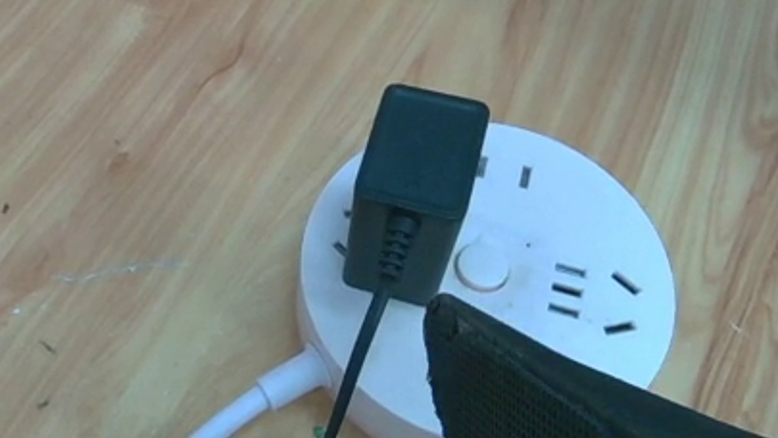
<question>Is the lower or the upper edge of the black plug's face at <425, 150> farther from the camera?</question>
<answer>The upper edge.</answer>
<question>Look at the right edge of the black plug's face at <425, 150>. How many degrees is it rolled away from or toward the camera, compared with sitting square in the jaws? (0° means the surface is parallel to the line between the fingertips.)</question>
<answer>Toward the camera by 7°.</answer>
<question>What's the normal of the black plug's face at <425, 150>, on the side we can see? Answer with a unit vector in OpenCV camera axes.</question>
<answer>[0.10, -0.48, -0.87]</answer>
